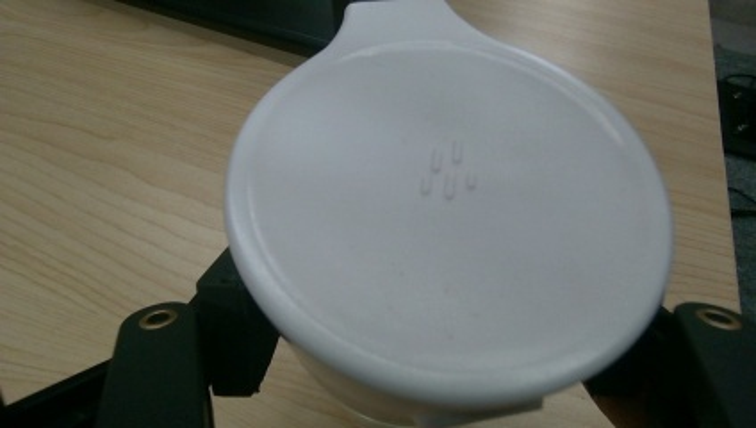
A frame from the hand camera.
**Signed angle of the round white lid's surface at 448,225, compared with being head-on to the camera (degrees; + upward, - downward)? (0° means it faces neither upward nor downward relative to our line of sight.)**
27

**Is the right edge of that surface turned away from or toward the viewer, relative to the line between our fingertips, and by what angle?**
away by 1°

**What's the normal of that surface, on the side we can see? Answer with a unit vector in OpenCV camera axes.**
x=0.03, y=-0.47, z=-0.88

